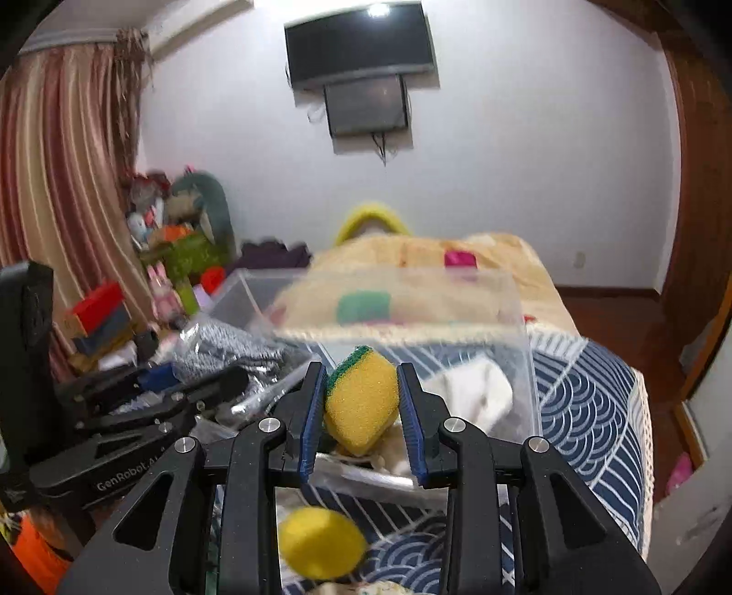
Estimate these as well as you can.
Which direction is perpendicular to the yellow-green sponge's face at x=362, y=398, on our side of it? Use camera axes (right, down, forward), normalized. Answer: x=0.17, y=-0.55, z=-0.82
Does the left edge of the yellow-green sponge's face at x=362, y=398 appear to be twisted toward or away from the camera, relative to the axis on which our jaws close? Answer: Toward.
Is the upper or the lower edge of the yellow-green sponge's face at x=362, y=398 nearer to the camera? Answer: Lower.
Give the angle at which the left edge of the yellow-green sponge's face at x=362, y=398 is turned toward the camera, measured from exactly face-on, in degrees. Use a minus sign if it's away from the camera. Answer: 9
